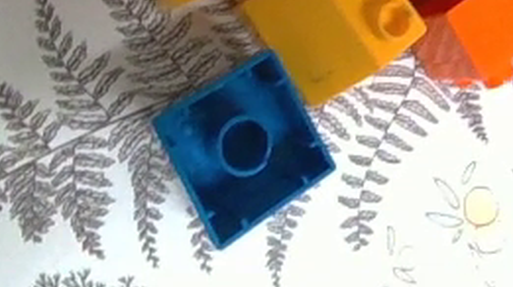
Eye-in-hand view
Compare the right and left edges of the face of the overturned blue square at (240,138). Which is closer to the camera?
left
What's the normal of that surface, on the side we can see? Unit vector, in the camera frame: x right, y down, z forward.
(0.23, -0.02, -0.97)
